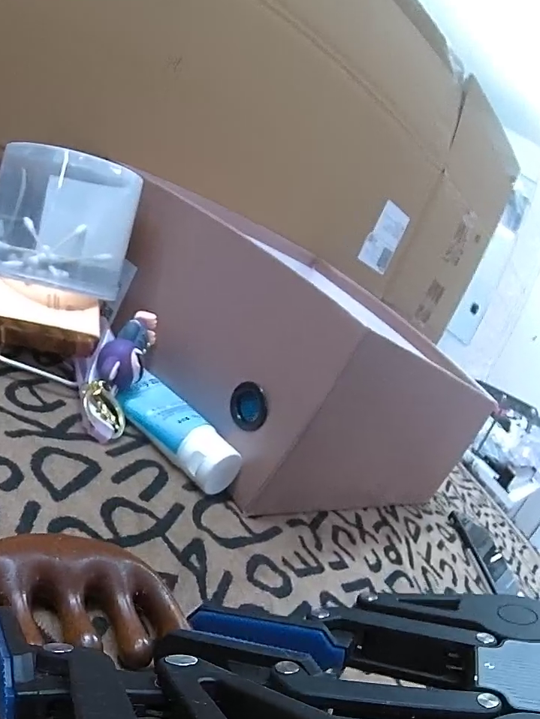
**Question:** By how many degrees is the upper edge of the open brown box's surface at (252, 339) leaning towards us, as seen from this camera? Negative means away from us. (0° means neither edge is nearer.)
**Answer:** -11

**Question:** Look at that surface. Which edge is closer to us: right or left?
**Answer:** Right.

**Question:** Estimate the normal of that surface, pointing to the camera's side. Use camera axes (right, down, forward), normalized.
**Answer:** [-0.59, -0.14, -0.79]

